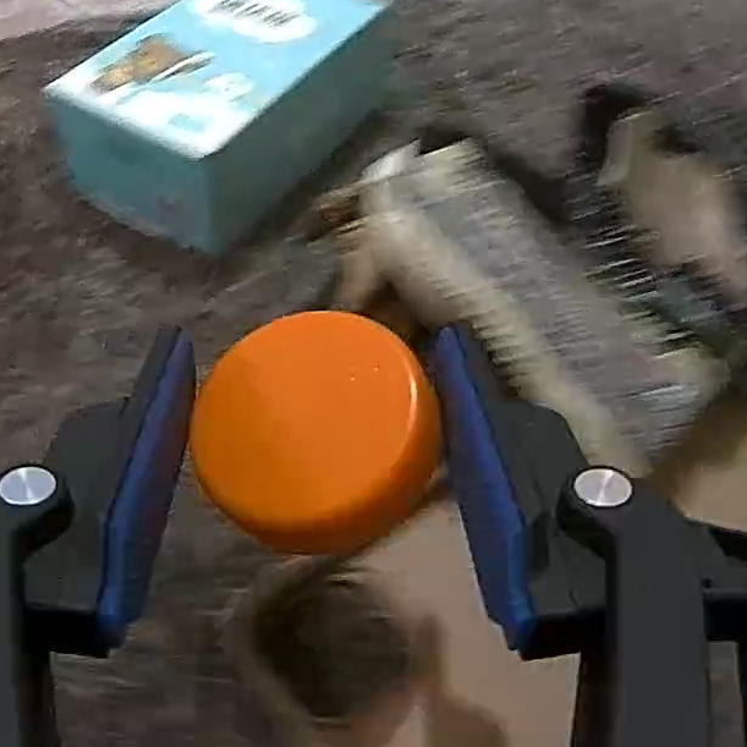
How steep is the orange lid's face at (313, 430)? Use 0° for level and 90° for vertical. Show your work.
Normal (right, down, forward): (-0.12, -0.47, -0.88)
Up: (0.03, -0.62, -0.78)
Result: 13°
